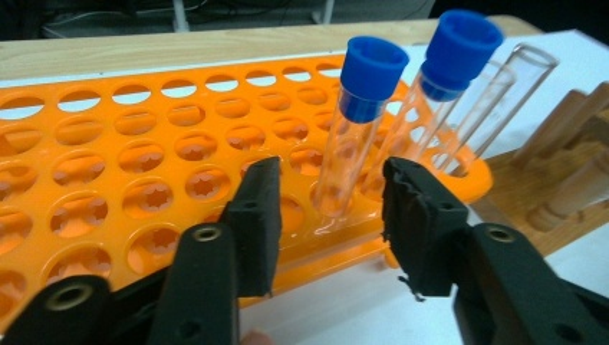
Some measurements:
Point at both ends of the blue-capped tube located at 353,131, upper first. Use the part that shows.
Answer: 380,39 and 328,216
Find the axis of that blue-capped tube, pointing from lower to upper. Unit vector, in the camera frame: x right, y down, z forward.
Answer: [0.11, -0.66, -0.74]
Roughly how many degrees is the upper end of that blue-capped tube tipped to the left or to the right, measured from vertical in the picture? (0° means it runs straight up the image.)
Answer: 16° right.
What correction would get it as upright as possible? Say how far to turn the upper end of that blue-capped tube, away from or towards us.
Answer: Turn it 1° towards us.
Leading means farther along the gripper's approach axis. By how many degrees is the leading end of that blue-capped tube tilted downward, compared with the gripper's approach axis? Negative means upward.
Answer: 59
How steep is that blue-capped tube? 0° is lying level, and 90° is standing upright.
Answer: 88°.
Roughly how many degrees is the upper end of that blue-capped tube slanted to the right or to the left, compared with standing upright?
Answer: 2° left.
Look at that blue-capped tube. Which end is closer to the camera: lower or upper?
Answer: Upper.
